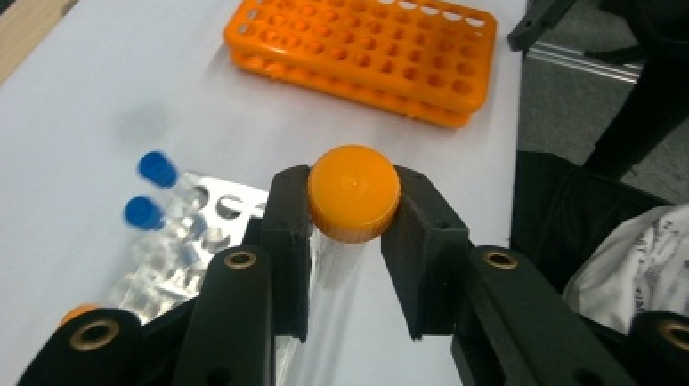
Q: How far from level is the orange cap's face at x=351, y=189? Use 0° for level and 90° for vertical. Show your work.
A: Normal (right, down, forward): (0.05, -0.36, -0.93)
Up: (0.09, -0.42, -0.90)
Result: 4°
